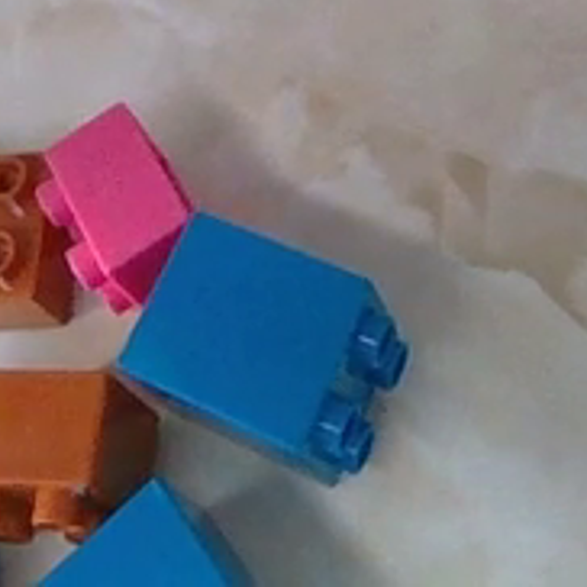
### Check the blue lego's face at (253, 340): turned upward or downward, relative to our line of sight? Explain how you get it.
Normal (right, down, forward): (-0.22, -0.31, -0.93)
Result: Up

